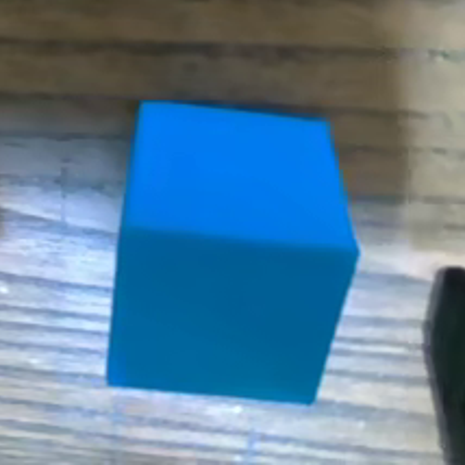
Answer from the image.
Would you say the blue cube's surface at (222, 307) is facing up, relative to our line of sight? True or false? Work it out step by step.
Normal (right, down, forward): (0.06, 0.57, -0.82)
Result: False.
